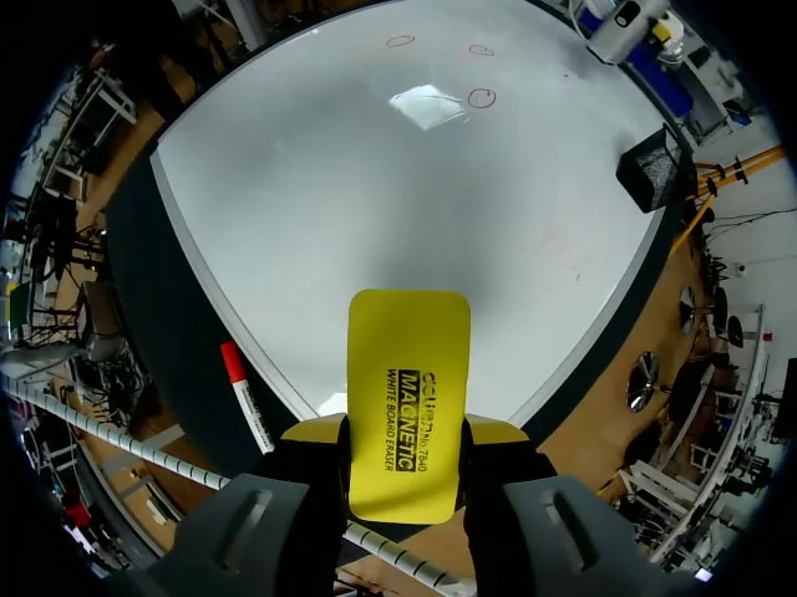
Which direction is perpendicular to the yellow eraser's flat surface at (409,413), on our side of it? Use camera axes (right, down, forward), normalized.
x=-0.03, y=-0.19, z=-0.98
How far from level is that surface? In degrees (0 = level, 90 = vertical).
9 deg
